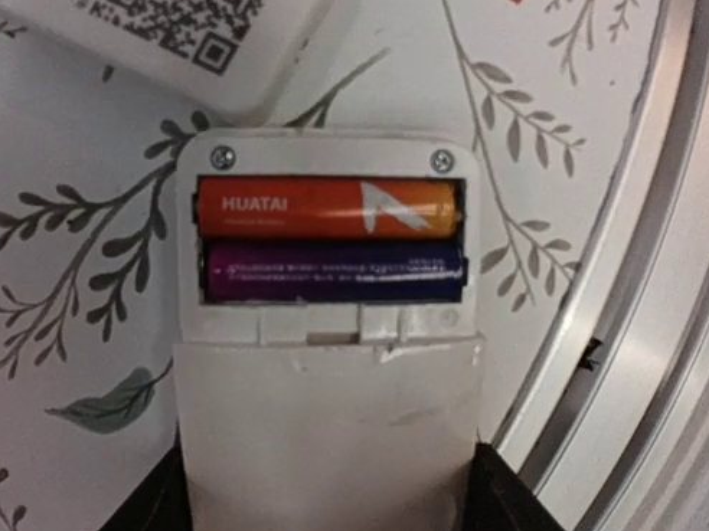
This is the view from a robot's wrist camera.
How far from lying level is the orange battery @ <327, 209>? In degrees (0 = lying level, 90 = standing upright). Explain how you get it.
Ends: right <457, 210>; left <197, 209>
Axis, left to right (right, down, forward): (0.99, -0.01, 0.15)
Up: (0.12, 0.16, -0.98)
Result: 2 degrees
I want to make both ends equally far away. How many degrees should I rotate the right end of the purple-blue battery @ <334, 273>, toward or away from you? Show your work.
Ends: right <464, 273>; left <203, 271>
Axis, left to right (right, down, forward): (0.99, 0.01, 0.13)
Result: turn it 5 degrees toward me
